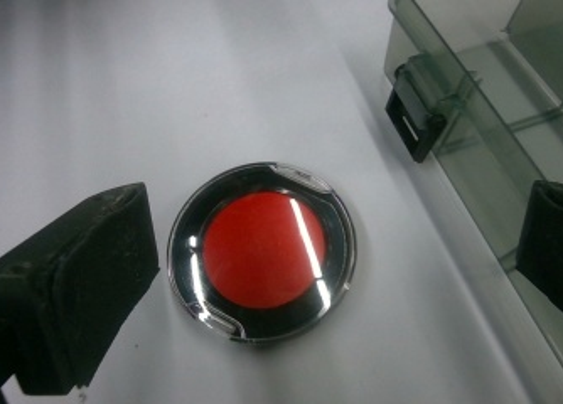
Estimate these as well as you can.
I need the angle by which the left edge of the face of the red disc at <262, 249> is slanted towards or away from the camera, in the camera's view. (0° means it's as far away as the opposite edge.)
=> 8° away from the camera.
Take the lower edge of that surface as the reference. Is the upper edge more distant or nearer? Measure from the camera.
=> More distant.
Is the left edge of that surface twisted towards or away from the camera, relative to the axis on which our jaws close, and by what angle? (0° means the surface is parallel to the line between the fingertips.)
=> 2° away from the camera.
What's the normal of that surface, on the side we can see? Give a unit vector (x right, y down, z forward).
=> x=-0.09, y=-0.43, z=-0.90
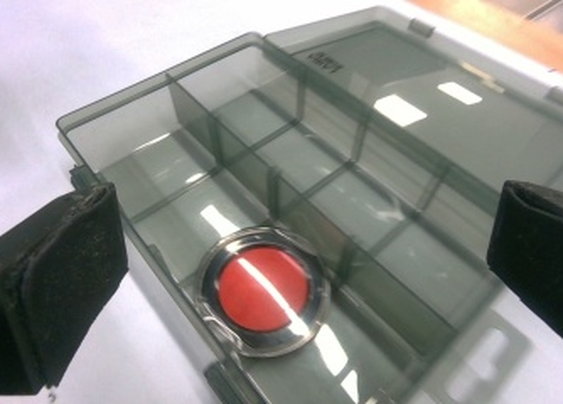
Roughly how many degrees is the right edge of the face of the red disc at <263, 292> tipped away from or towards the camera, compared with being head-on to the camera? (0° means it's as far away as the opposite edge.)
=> 0°.
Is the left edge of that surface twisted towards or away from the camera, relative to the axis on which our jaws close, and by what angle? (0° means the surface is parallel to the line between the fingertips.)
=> 1° towards the camera.
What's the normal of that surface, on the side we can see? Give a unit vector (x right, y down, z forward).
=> x=0.04, y=-0.59, z=-0.80
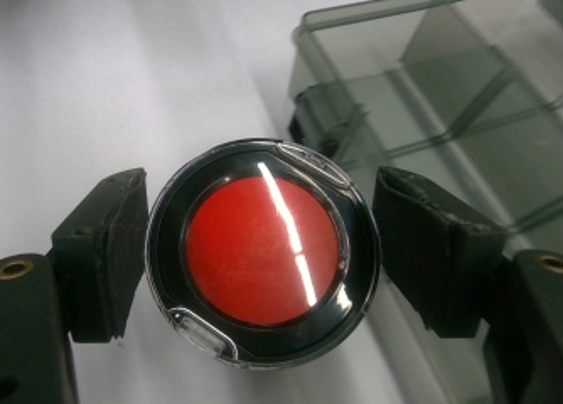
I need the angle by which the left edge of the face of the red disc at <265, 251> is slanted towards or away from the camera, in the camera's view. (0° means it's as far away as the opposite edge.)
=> 3° towards the camera.
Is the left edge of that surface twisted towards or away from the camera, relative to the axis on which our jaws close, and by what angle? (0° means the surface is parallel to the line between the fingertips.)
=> 2° away from the camera.
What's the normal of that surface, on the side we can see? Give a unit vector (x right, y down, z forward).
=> x=0.10, y=-0.26, z=-0.96
